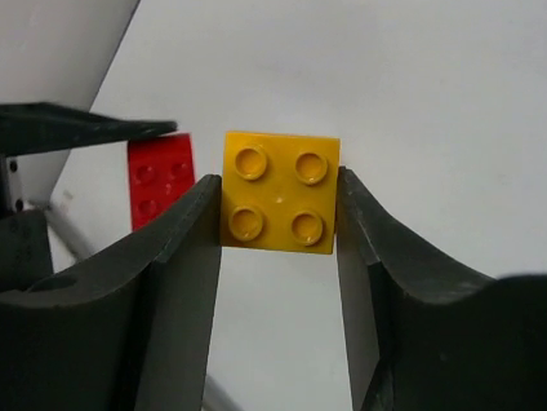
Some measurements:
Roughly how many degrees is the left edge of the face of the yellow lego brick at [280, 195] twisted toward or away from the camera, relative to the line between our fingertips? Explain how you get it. Normal (right, down, forward): [-0.10, 0.17, -0.98]
Line between the fingertips: [1.00, -0.01, -0.06]
Result: Away by 3 degrees.
